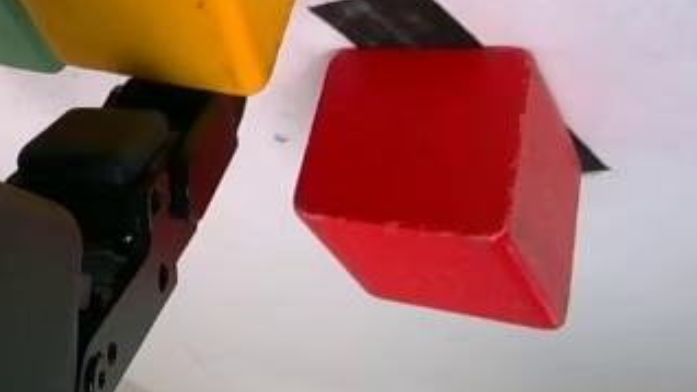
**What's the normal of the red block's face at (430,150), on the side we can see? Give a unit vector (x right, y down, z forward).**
(-0.36, -0.45, -0.82)

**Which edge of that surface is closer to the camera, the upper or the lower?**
The lower edge

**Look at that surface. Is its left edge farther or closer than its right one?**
Farther

